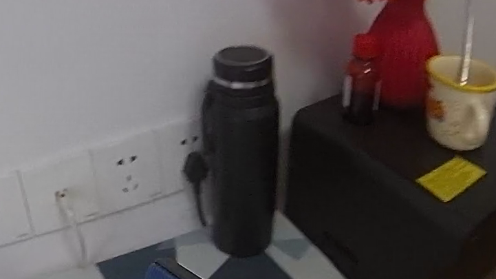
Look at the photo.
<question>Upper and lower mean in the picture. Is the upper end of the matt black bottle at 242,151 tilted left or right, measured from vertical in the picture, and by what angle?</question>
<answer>0 degrees</answer>
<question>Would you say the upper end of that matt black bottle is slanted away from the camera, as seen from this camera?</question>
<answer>no</answer>
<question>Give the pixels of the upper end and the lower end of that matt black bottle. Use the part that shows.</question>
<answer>238,45 and 239,256</answer>
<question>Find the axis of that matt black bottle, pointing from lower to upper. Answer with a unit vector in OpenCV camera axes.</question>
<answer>[-0.01, -0.89, -0.46]</answer>
